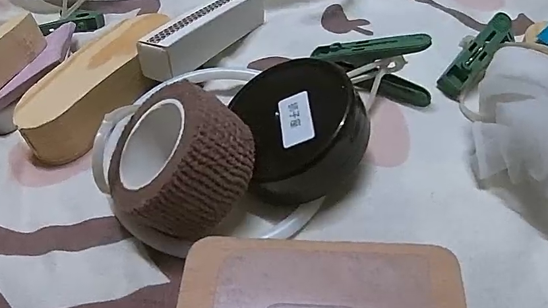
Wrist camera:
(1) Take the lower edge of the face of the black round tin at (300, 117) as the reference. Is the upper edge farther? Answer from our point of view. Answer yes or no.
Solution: Yes.
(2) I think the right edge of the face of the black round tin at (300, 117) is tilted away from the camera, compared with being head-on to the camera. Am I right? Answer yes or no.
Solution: No.
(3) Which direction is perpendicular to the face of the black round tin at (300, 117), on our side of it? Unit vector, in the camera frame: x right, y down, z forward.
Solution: (-0.41, -0.50, -0.76)
